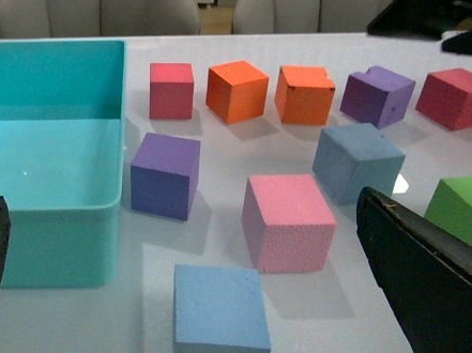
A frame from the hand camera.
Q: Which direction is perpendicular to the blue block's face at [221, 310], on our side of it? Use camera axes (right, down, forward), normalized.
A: [0.12, -0.75, -0.65]
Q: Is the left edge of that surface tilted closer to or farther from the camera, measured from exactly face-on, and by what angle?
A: closer to the camera by 8 degrees
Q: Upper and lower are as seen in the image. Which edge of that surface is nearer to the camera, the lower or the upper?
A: the lower edge
